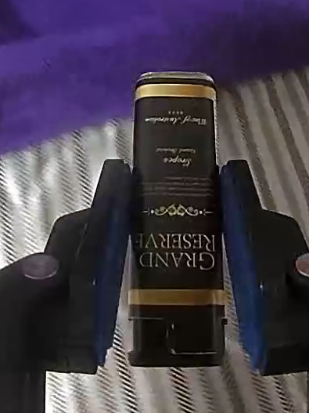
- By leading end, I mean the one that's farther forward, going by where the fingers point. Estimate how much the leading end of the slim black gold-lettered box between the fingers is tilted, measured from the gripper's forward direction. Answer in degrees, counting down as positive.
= -44
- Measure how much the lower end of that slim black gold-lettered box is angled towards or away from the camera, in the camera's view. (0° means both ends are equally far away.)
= 11 degrees towards the camera.
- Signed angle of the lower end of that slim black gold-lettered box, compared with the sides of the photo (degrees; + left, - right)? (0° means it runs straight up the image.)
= -1
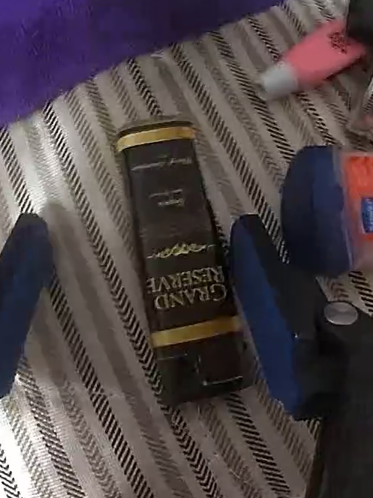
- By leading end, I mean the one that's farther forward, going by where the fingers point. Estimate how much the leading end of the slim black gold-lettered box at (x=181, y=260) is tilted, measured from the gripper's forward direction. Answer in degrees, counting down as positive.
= -43
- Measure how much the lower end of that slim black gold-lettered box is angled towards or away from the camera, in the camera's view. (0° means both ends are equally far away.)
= 12 degrees towards the camera.
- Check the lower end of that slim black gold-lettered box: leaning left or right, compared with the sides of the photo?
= Right.
